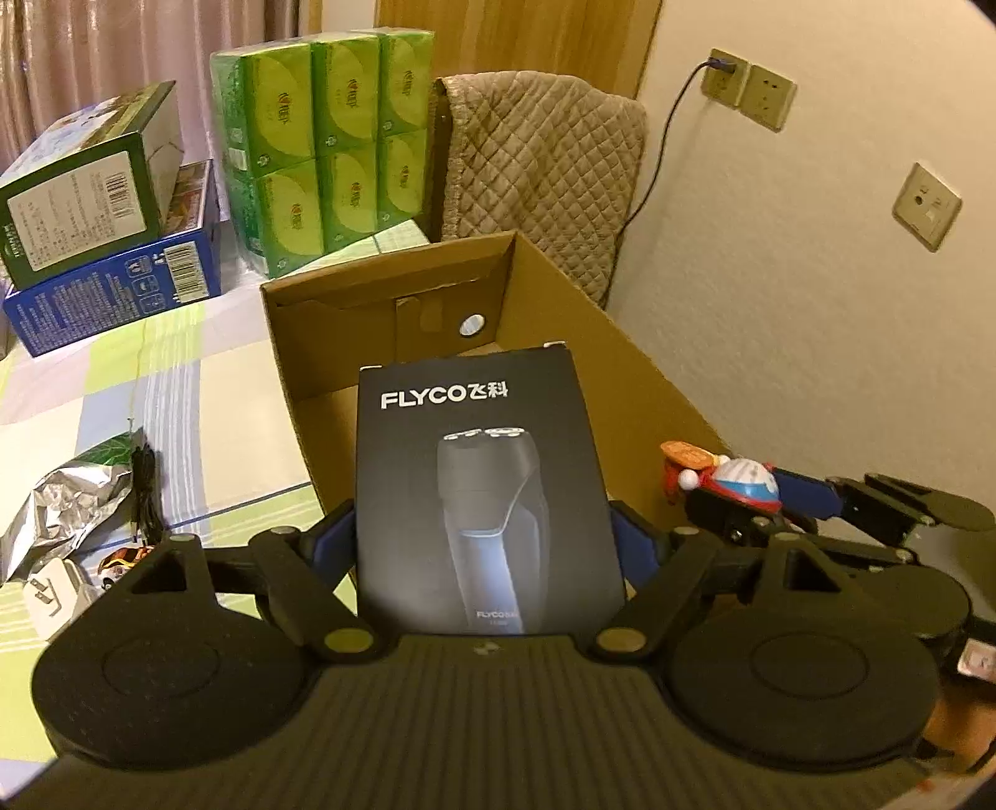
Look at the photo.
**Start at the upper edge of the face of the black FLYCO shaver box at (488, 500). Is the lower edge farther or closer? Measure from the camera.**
closer

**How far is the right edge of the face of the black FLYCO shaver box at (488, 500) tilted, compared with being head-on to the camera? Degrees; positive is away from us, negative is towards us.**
-1

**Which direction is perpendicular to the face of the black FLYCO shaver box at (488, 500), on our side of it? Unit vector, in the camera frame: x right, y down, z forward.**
x=0.00, y=-0.49, z=-0.87

